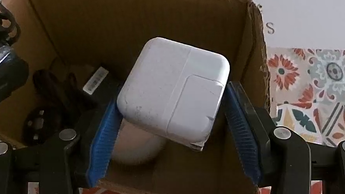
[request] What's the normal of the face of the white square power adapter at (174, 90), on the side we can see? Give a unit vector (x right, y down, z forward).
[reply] x=-0.01, y=-0.29, z=-0.96
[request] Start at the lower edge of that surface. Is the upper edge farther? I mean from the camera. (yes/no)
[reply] Yes.
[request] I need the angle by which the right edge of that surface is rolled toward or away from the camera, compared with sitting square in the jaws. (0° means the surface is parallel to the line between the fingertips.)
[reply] 0°.
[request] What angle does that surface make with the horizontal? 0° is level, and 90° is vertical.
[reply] 9°.
